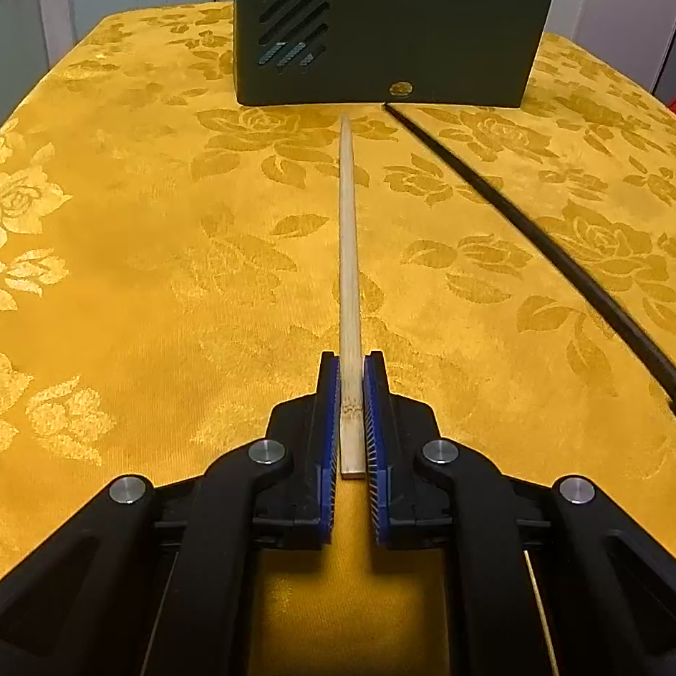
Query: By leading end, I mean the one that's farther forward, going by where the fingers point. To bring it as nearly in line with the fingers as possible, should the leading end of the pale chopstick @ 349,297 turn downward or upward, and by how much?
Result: Turn it down by 29°
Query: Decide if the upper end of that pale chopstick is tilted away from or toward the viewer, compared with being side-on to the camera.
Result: Away
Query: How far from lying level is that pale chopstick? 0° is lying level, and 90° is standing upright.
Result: 0°
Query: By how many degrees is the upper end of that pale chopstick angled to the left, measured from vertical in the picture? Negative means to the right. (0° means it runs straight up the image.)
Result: 1
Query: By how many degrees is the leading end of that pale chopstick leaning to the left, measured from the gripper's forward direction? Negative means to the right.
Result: 0
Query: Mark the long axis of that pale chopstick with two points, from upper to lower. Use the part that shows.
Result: 345,115 and 352,477
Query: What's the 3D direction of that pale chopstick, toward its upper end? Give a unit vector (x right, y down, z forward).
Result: x=0.00, y=-0.82, z=0.58
